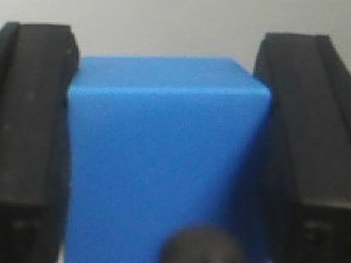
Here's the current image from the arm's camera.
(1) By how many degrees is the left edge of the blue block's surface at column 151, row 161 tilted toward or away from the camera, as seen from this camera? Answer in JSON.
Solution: {"direction": "toward", "degrees": 3}
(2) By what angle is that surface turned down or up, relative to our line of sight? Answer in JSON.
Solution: {"direction": "down", "degrees": 31}
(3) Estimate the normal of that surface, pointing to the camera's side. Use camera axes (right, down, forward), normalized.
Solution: (0.08, 0.47, -0.88)
